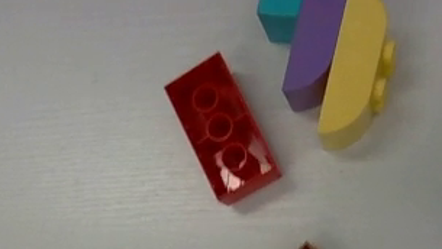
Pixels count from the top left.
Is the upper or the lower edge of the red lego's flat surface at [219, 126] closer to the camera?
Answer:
the lower edge
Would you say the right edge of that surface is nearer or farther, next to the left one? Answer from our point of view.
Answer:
nearer
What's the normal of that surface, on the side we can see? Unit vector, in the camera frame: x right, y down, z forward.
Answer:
[-0.19, -0.21, -0.96]
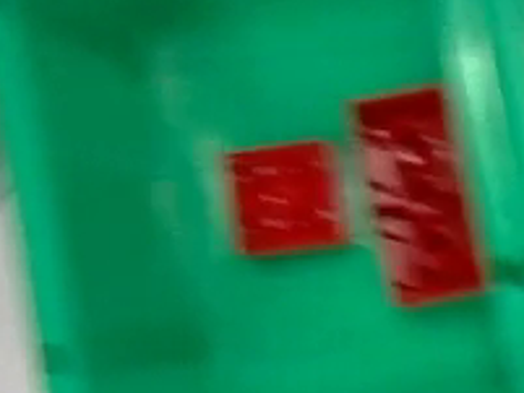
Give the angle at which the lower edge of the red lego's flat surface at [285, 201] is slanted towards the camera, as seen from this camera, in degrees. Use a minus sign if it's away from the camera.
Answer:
7
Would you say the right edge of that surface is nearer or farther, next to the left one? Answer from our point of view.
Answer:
nearer
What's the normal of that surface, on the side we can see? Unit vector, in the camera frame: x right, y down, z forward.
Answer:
[-0.27, -0.13, -0.95]
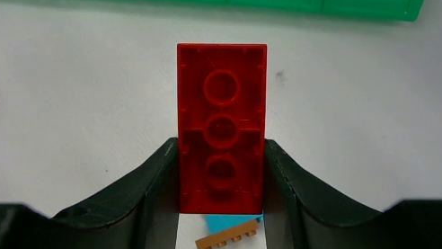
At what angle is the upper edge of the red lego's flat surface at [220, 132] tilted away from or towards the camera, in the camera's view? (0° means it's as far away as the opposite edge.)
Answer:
towards the camera by 13°
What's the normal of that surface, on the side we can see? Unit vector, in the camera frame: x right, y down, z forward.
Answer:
[-0.02, 0.20, -0.98]
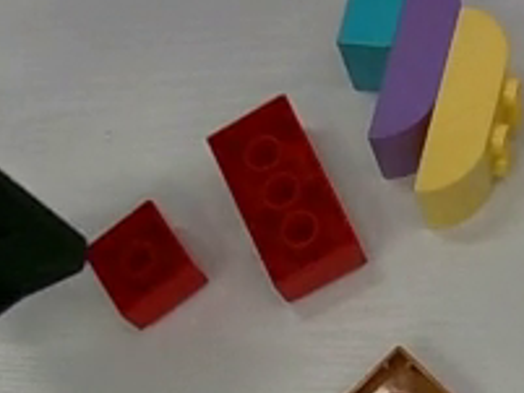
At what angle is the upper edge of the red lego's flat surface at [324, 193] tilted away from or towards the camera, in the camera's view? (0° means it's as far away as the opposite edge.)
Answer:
away from the camera by 24°
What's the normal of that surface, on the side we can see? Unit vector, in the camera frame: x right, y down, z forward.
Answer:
[-0.23, -0.40, -0.89]
